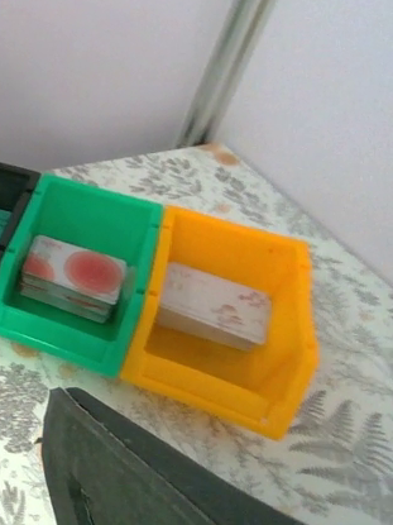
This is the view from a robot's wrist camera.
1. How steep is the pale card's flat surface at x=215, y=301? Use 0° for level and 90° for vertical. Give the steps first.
Normal (right, down, forward): (0.32, -0.65, -0.70)
Up: (0.33, -0.68, -0.66)
Result: 3°.
